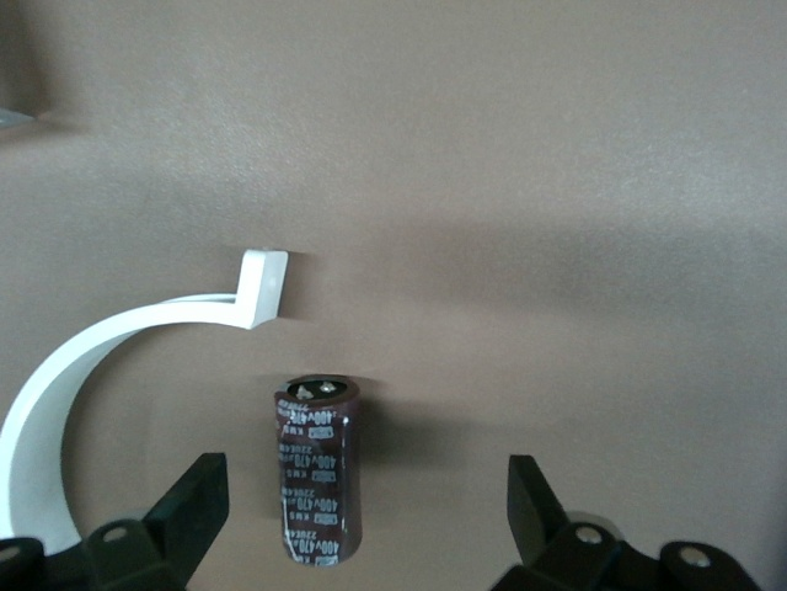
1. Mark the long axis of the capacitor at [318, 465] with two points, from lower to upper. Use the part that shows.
[321, 567] and [315, 374]
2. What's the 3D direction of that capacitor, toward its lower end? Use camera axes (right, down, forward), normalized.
[0.00, 0.99, 0.16]
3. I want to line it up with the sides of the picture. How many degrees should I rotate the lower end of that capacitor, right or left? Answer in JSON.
{"turn": "left", "degrees": 2}
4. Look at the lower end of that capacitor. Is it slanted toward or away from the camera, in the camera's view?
Away.
